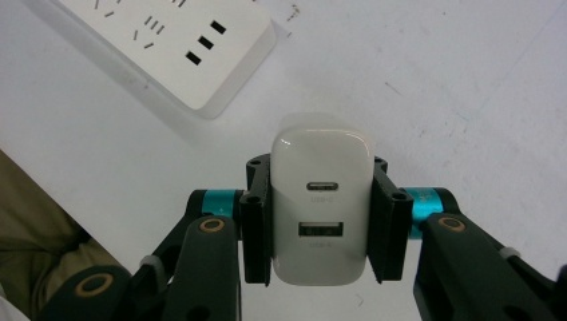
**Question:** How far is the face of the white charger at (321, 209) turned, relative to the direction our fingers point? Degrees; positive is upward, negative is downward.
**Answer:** 4

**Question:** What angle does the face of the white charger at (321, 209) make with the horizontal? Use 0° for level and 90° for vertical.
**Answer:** 19 degrees

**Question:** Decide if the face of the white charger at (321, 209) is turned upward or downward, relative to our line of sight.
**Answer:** down

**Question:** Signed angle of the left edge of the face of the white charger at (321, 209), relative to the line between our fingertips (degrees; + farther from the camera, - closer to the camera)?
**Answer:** 1

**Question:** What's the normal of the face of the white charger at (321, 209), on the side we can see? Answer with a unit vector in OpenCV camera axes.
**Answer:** (0.00, 0.23, -0.97)

